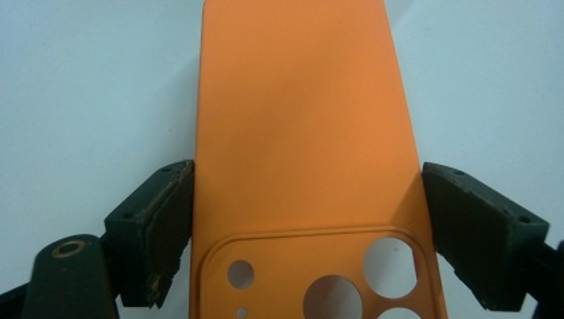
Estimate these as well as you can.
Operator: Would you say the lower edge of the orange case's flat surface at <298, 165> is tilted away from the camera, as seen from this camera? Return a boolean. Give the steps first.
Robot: Normal (right, down, forward): (0.00, -0.33, -0.94)
Result: false
